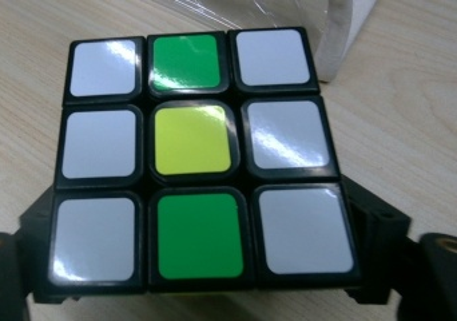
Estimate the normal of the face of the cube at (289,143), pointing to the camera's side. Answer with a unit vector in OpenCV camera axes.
x=0.11, y=-0.33, z=-0.94
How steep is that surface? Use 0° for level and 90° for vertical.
2 degrees
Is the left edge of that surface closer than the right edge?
yes
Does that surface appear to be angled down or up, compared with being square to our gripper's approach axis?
up
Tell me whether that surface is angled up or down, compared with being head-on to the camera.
up
